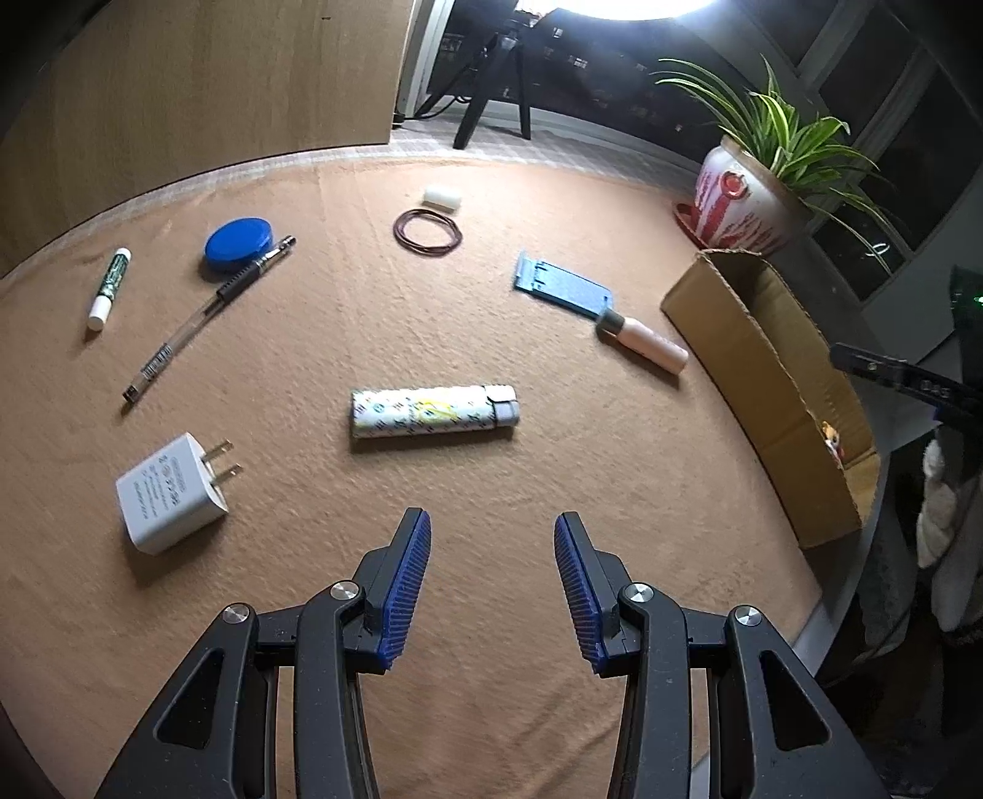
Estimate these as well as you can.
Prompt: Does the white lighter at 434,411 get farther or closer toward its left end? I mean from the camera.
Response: Closer.

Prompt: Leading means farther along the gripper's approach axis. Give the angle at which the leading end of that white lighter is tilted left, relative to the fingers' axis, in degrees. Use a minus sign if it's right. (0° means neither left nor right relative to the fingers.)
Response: -69

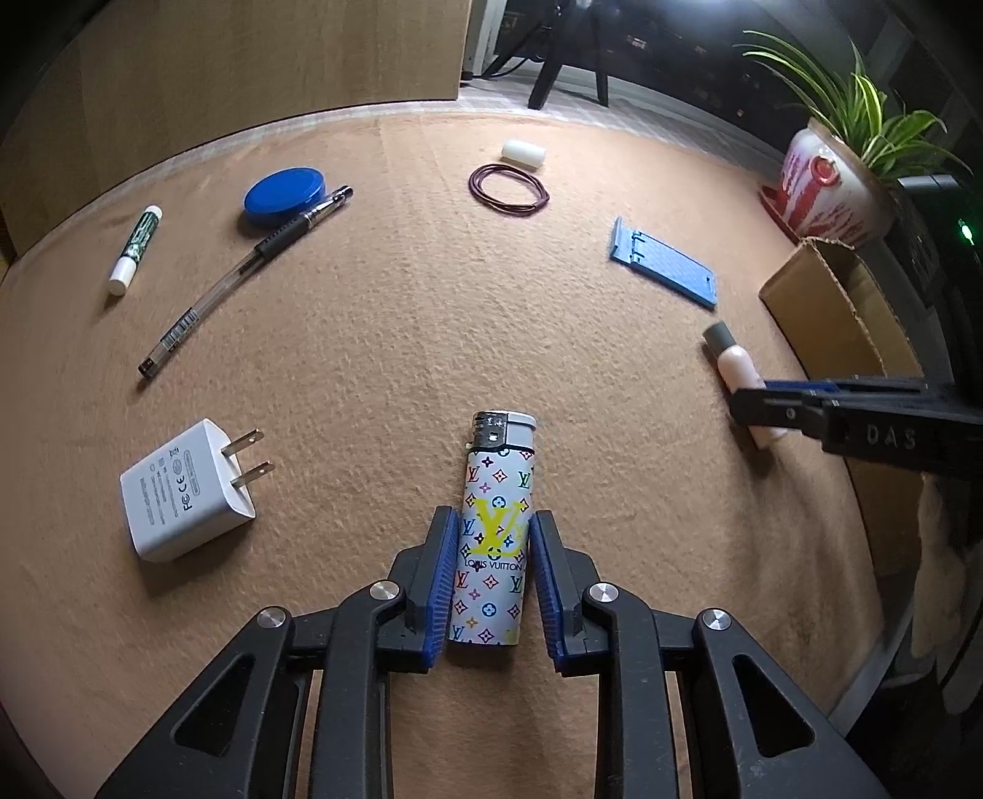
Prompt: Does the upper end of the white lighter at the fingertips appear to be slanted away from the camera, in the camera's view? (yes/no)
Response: Yes.

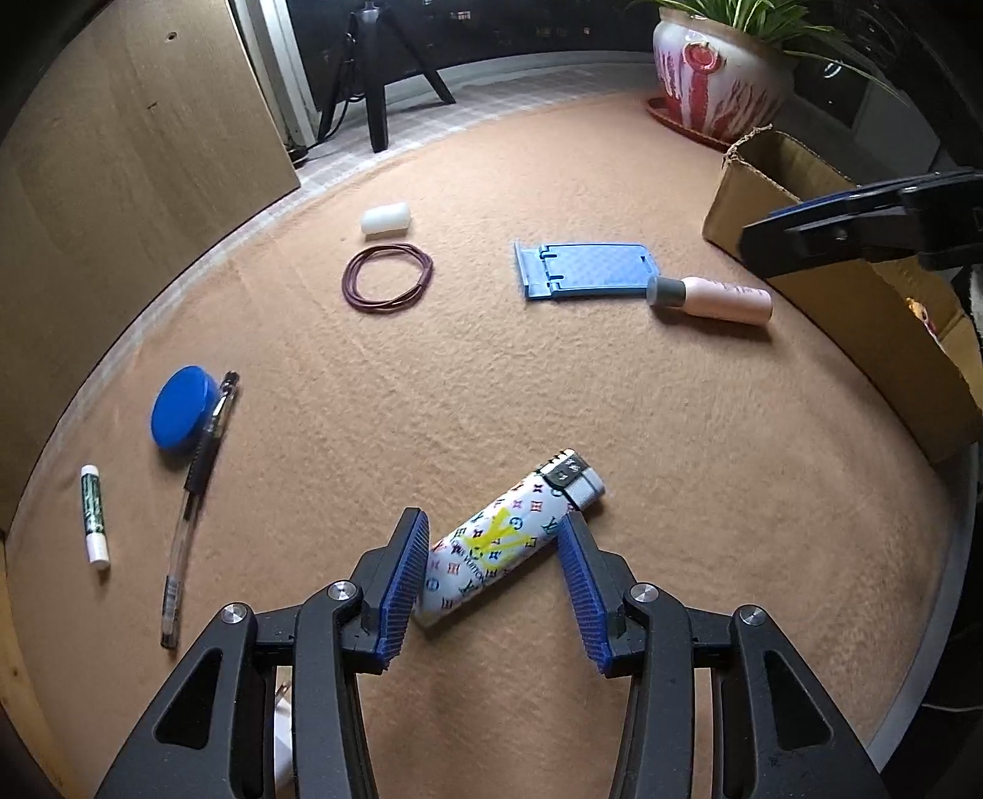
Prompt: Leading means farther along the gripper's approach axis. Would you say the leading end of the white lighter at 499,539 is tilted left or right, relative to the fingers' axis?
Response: Right.

